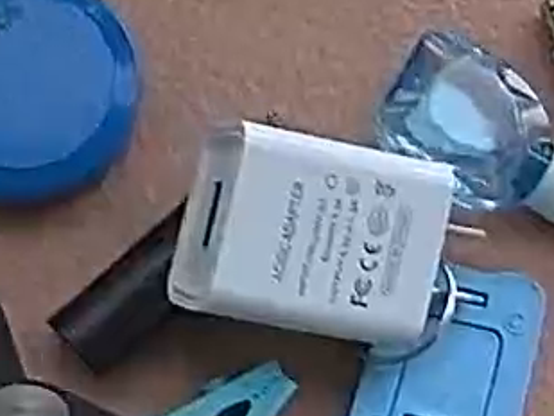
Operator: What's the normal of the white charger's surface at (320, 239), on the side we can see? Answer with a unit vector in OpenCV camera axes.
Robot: [0.41, 0.03, -0.91]
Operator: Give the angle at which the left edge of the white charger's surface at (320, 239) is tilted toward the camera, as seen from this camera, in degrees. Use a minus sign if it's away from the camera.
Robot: 27
